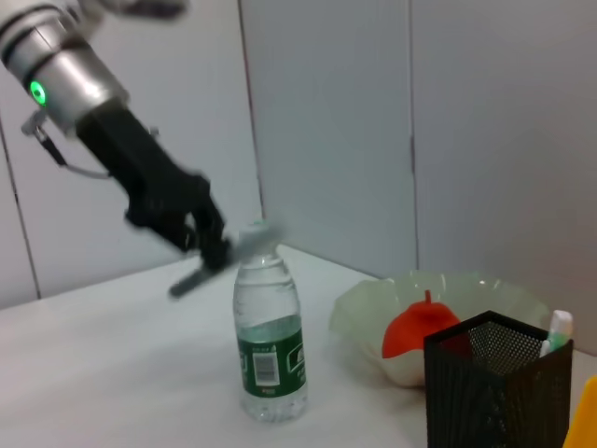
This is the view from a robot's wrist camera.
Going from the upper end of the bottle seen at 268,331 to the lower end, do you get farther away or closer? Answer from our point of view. farther away
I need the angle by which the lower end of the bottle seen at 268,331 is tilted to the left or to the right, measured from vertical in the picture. 5 degrees right
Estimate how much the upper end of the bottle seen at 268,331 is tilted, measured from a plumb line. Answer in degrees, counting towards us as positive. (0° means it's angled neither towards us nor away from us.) -8
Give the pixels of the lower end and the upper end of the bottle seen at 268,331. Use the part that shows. 275,421 and 260,246
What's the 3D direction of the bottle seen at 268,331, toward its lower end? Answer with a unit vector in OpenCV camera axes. (0.08, 0.99, 0.13)
